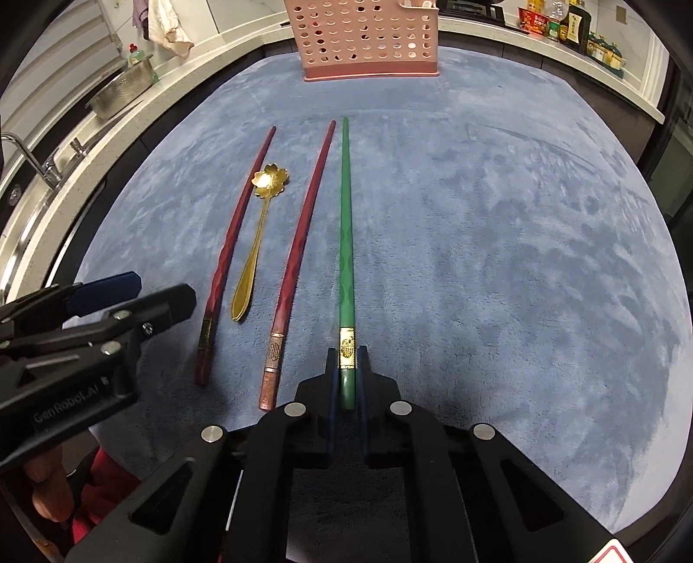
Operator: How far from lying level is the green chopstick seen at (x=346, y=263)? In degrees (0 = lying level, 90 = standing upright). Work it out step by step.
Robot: Ends: lower (x=348, y=410); upper (x=345, y=118)
Axis, upper to lower (right, down, forward): (0.01, 0.88, -0.47)
Up: (-0.15, -0.45, -0.88)
Result: 1 deg
